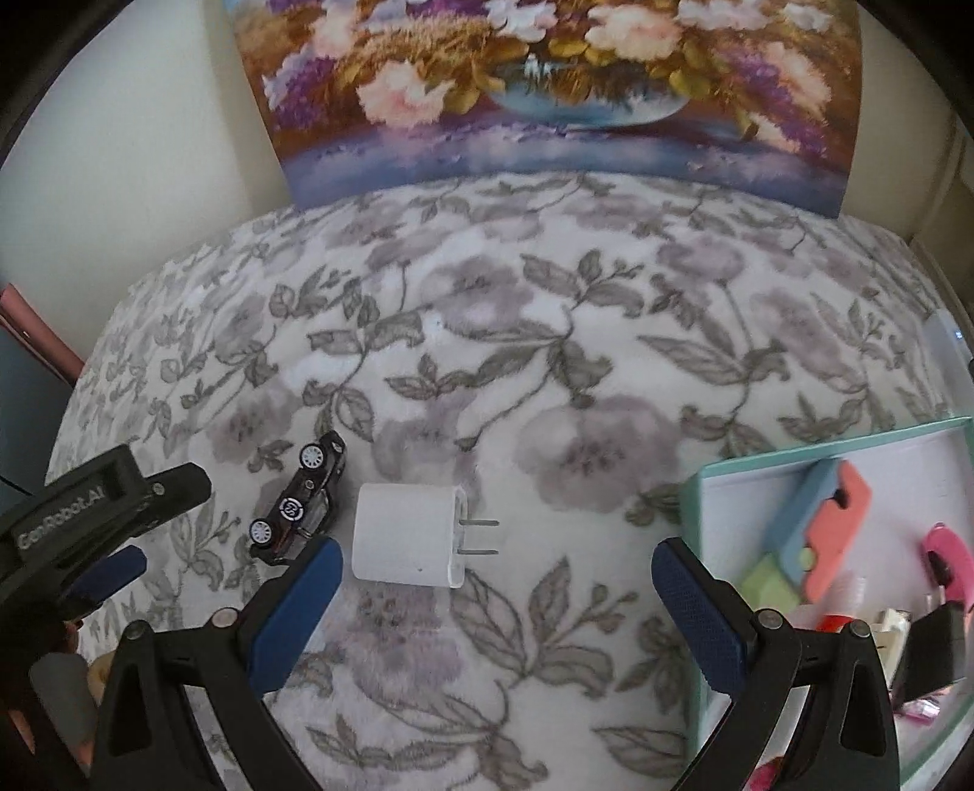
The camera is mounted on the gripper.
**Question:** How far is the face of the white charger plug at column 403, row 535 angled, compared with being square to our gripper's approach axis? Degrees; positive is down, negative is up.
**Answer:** -39

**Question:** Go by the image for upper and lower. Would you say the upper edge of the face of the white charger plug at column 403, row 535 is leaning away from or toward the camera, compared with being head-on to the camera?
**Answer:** away

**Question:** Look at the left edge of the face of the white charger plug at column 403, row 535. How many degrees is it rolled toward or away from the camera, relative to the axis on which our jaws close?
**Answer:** away by 6 degrees

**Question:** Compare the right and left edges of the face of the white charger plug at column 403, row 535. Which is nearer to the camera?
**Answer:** right

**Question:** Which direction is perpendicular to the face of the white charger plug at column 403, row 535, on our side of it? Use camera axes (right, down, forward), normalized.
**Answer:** x=-0.12, y=-0.49, z=-0.86

